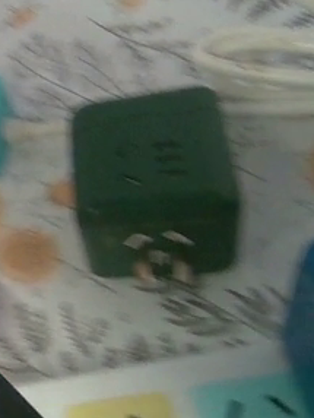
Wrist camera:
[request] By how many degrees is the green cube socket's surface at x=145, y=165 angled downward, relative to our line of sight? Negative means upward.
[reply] -34
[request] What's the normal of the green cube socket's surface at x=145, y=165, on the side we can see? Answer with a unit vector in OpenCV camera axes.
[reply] [-0.03, -0.51, -0.86]
